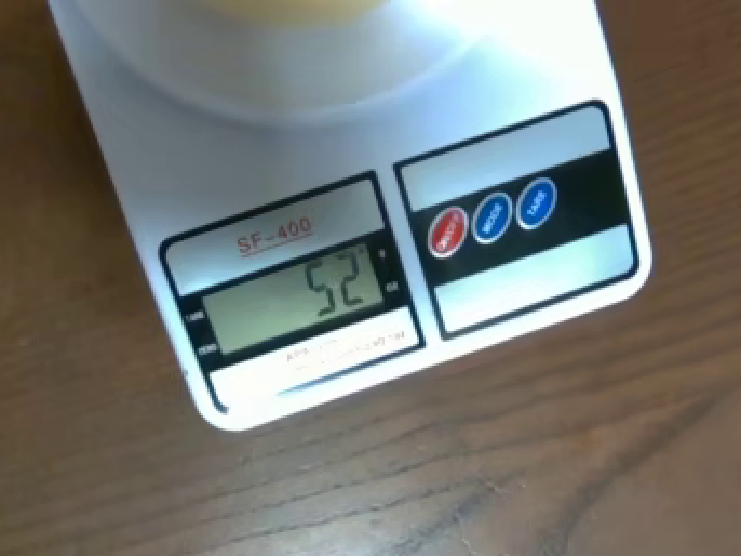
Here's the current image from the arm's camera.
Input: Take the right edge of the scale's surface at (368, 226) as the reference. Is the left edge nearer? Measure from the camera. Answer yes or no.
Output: Yes
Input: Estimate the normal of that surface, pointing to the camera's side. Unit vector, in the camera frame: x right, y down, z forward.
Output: (0.17, 0.04, -0.98)
